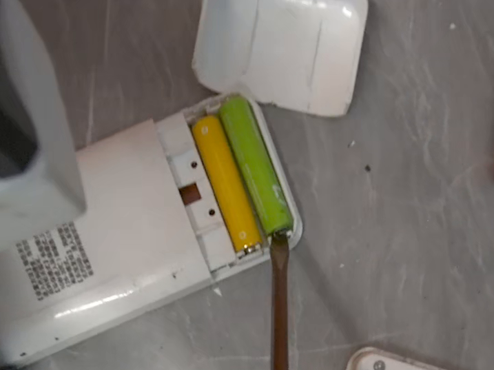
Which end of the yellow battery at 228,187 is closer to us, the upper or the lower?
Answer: The lower end.
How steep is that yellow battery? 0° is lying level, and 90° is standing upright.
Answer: 2 degrees.
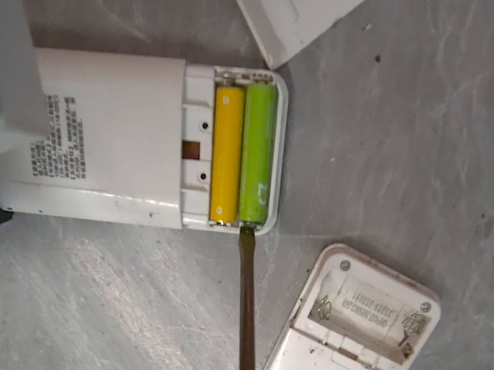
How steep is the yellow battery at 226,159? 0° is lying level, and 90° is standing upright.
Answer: 1 degree.
